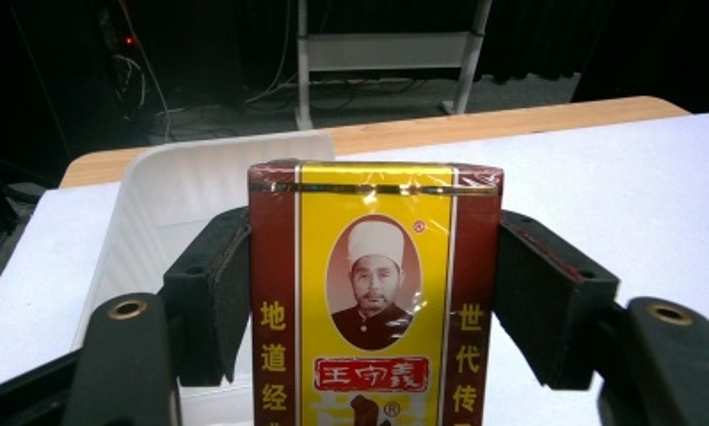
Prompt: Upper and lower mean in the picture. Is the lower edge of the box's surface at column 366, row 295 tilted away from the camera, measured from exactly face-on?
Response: yes

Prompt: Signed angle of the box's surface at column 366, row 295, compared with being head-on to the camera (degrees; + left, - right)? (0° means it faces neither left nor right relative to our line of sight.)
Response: -4

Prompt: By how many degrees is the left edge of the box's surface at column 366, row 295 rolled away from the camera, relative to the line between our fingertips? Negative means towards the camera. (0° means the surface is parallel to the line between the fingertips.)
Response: 1

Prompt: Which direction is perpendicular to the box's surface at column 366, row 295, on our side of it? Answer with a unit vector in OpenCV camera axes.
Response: [0.05, 0.10, -0.99]

